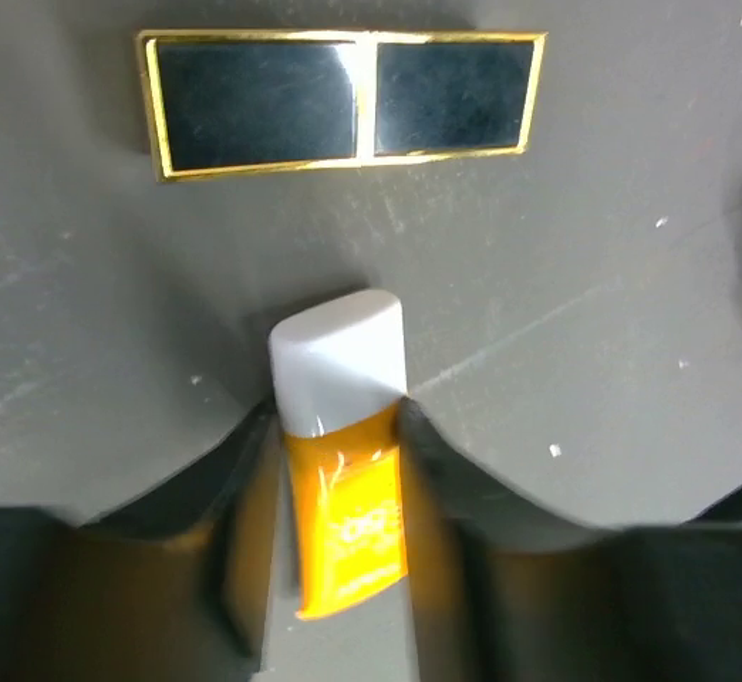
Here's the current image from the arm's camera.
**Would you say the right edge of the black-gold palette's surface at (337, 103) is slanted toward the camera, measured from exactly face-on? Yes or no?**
No.

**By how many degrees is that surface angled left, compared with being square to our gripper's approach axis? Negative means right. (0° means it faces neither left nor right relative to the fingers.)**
-24

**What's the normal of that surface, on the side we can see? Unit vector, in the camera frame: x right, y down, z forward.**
[0.42, 0.48, -0.77]

